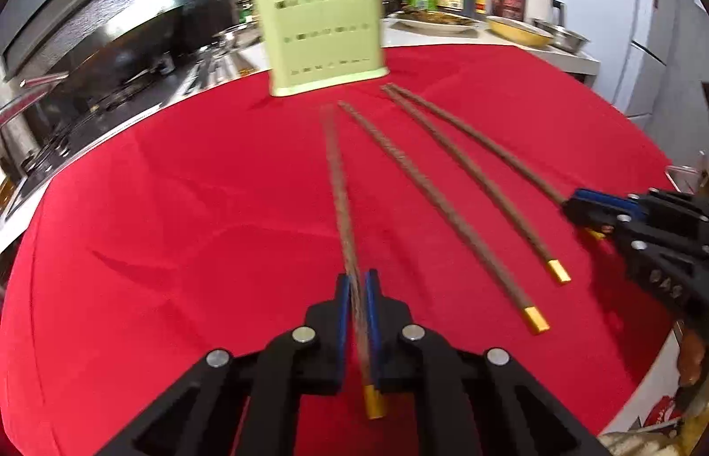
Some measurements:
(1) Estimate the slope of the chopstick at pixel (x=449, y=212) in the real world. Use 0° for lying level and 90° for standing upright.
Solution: 0°.
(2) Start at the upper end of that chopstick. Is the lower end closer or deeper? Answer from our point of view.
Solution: Closer.
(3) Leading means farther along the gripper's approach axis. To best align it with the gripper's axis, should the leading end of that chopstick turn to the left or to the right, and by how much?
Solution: Turn it right by 29°.
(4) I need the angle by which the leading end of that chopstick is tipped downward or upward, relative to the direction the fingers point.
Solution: Up by 33°.
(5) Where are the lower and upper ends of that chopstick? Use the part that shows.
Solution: (x=543, y=333) and (x=340, y=100)
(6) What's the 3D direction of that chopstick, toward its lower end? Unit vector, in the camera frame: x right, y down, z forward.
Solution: [0.42, 0.71, -0.57]
